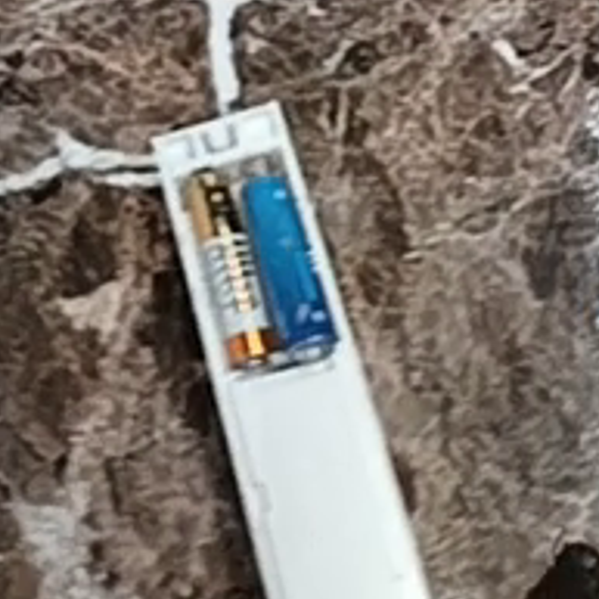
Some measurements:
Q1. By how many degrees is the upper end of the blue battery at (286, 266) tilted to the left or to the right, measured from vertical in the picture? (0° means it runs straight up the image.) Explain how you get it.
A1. Ends: upper (259, 175); lower (313, 356)
Result: left by 17 degrees

